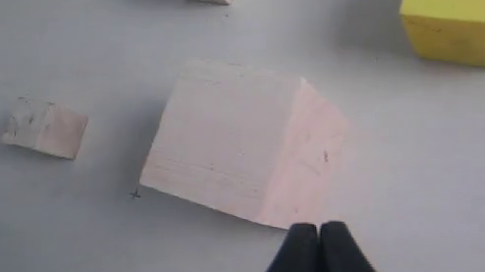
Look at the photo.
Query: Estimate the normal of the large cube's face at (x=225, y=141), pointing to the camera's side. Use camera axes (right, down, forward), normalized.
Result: x=-0.48, y=-0.27, z=-0.83
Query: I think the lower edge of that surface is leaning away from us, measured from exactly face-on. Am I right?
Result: nope
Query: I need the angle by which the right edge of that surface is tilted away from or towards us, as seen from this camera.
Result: 32 degrees towards
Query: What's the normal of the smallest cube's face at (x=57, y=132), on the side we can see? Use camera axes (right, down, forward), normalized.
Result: x=0.83, y=0.13, z=-0.54
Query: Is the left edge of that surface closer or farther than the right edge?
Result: closer
